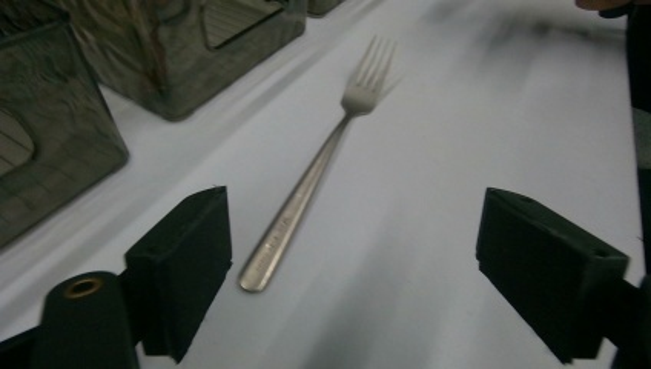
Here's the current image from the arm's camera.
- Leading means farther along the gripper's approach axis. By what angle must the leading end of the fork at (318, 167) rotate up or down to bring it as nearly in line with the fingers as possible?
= Turn it down by 32 degrees.
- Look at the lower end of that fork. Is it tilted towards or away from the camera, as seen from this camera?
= Towards.
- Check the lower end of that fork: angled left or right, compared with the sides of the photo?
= Left.
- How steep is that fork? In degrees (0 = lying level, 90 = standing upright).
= 0 degrees.
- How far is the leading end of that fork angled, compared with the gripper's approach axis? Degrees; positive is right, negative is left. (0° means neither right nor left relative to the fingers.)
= 26
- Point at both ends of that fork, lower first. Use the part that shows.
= (246, 290) and (392, 41)
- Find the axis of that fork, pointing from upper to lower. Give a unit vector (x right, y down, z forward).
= x=-0.38, y=0.70, z=-0.60
